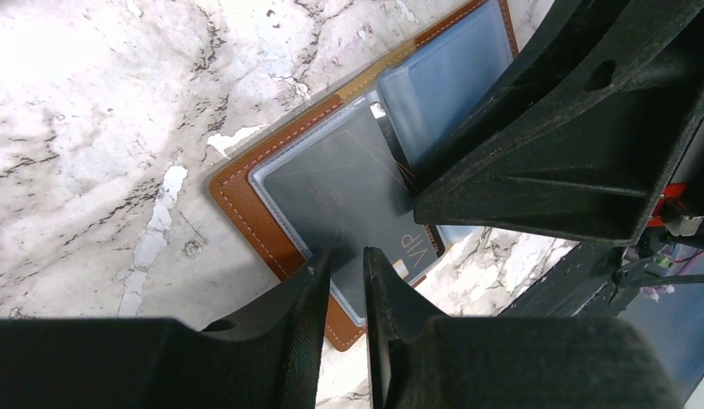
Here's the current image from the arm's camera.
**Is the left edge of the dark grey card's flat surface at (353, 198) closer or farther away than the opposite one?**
closer

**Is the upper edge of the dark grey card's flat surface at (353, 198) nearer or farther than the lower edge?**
nearer

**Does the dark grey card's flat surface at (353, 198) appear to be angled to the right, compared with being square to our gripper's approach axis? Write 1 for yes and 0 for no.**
1

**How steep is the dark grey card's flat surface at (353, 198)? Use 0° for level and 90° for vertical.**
3 degrees

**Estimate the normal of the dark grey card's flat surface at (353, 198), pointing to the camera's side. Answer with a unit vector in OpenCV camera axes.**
(0.46, 0.25, -0.85)

